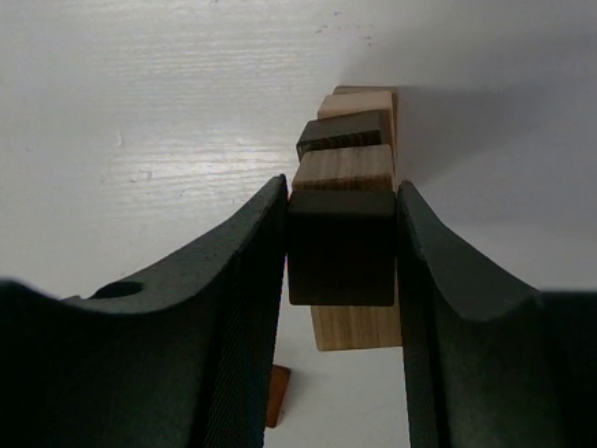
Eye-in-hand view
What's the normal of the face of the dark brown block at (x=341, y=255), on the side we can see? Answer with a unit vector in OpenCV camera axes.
x=-0.16, y=0.49, z=-0.86

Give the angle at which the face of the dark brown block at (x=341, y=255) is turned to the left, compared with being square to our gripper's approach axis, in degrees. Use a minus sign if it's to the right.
3

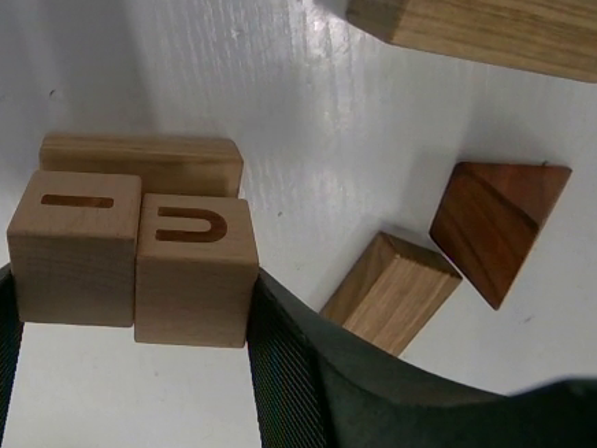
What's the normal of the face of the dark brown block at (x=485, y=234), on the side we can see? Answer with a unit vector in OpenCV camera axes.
x=-0.93, y=-0.06, z=-0.36

